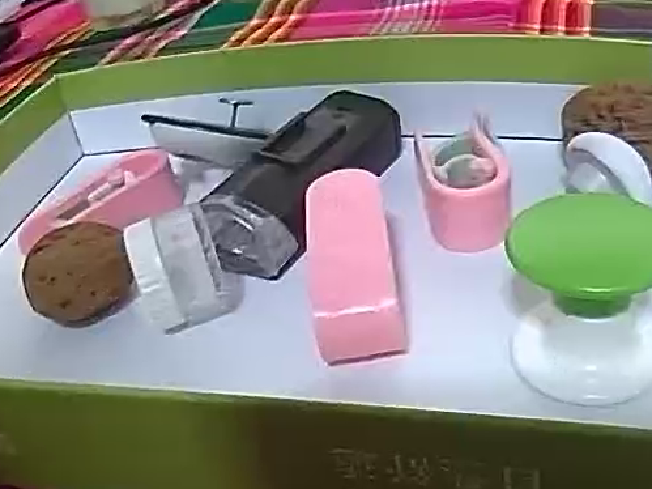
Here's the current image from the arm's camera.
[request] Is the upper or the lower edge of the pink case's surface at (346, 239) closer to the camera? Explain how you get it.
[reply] Normal (right, down, forward): (-0.20, -0.71, -0.68)
Result: the lower edge
